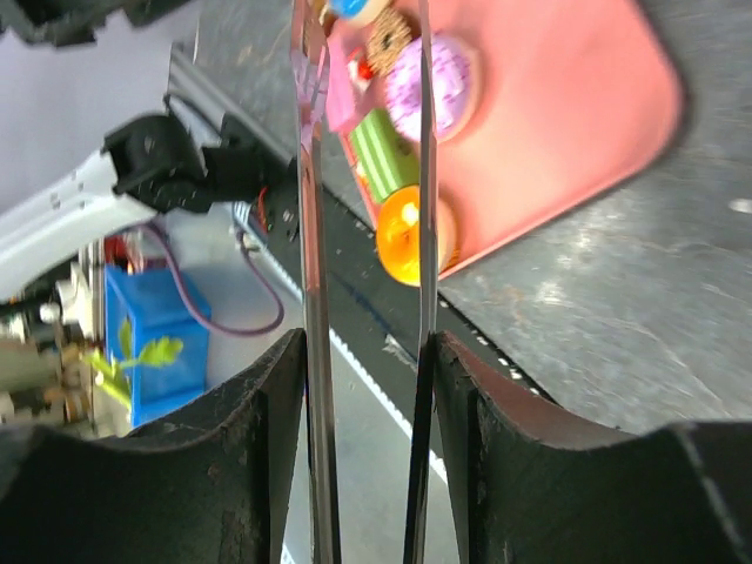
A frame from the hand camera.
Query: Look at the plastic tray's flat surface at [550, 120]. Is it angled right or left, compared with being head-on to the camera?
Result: left
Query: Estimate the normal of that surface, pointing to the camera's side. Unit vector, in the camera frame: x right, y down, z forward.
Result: (-0.75, 0.14, -0.65)
